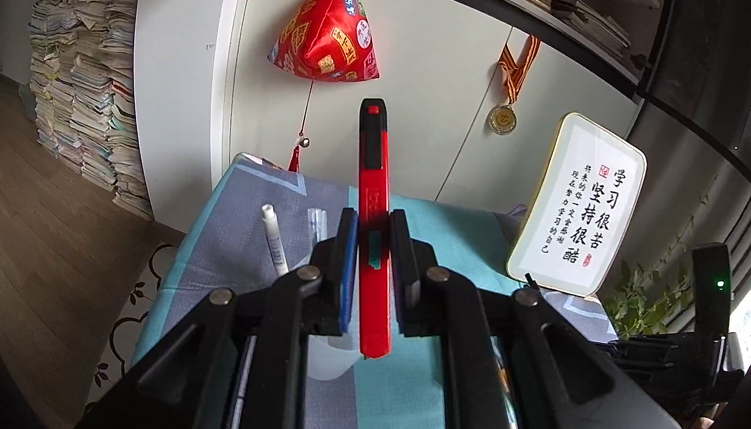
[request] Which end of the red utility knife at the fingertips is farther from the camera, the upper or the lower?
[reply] upper
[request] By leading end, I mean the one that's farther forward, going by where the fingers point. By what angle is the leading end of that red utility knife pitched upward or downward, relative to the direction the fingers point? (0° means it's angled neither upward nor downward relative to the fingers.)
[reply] up by 48 deg
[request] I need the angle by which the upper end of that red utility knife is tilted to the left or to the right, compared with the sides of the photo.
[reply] left by 1 deg
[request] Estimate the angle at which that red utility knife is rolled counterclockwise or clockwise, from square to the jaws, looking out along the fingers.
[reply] CCW by 1 deg
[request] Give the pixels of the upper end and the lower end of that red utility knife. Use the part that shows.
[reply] 373,98 and 376,357
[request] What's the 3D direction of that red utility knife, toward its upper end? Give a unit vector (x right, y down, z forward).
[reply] x=-0.01, y=-0.97, z=0.23
